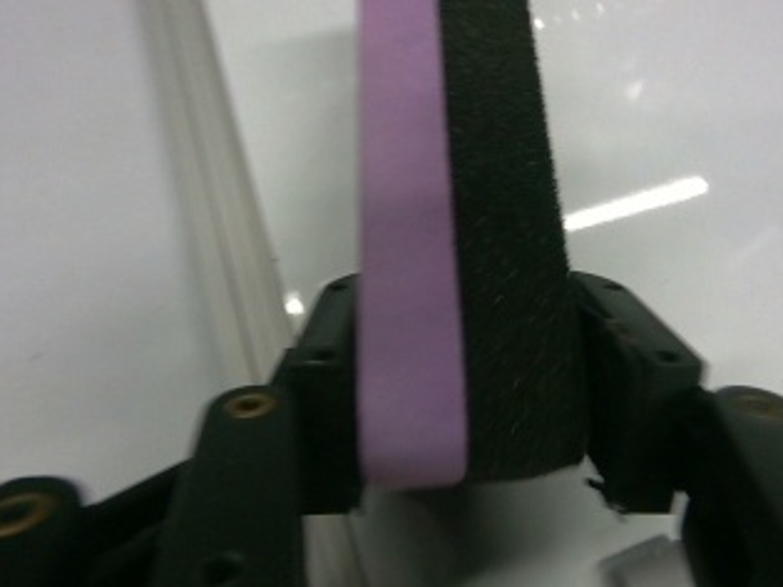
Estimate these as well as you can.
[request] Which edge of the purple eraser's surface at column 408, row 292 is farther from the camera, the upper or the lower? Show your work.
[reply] Normal (right, down, forward): [-0.02, -0.29, -0.96]
Result: The upper edge
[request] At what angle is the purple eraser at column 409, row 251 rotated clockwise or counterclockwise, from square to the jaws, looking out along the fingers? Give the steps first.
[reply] Ends: upper column 404, row 0; lower column 414, row 485
Axis, lower to upper (right, down, forward): [-0.01, -0.96, 0.29]
Fingers: [0.05, -0.29, 0.96]
Result: 2 degrees counterclockwise
